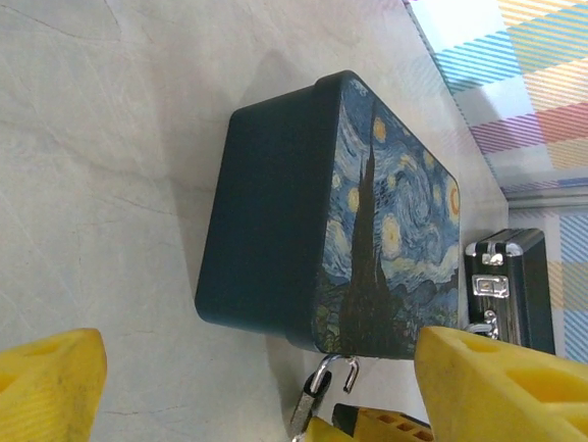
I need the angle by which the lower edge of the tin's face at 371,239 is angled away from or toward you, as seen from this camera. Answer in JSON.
{"direction": "toward", "degrees": 2}

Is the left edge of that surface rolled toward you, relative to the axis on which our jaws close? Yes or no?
yes

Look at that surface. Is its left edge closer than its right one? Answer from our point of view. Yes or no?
yes

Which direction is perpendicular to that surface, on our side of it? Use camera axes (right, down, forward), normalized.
[0.78, -0.04, -0.62]

